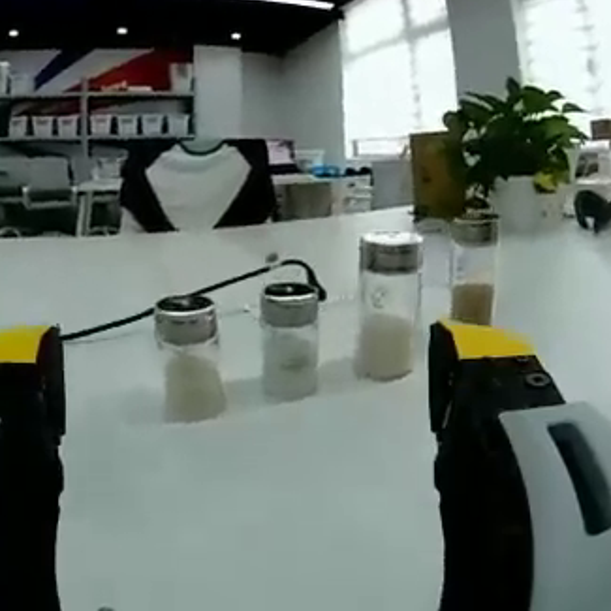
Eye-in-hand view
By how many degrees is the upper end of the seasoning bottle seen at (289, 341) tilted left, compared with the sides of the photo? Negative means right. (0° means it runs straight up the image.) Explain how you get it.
Ends: upper (287, 282); lower (291, 399)
Result: 2

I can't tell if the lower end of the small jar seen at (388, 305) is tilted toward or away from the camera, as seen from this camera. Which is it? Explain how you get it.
Ends: lower (383, 378); upper (390, 232)
Axis, upper to lower (right, down, forward): x=0.02, y=0.93, z=0.36
Result: Away from the camera

